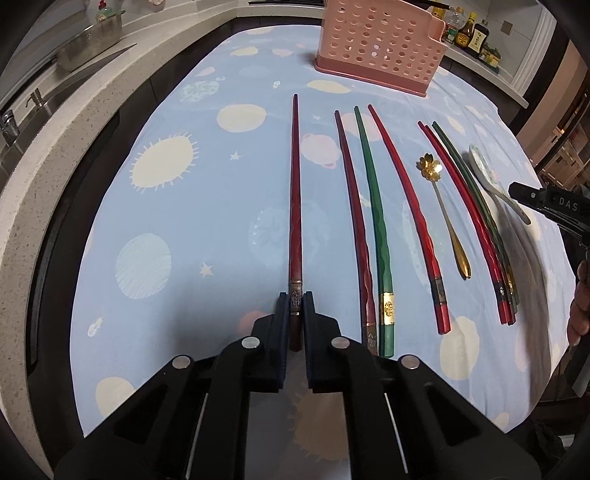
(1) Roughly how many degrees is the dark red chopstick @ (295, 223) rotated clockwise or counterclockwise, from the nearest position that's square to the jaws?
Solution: 0°
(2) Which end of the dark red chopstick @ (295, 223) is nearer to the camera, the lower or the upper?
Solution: The lower end
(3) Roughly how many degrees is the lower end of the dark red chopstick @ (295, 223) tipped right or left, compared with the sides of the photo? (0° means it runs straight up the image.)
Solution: 0°
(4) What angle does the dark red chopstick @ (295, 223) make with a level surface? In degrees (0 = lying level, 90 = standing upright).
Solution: 0°
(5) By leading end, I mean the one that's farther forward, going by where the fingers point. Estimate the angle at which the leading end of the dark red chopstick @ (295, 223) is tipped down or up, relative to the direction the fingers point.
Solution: 50° up
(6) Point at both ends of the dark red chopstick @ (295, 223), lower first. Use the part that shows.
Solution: (295, 352) and (295, 94)
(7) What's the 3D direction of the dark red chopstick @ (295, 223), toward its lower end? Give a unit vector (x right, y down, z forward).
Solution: x=0.00, y=0.91, z=-0.42
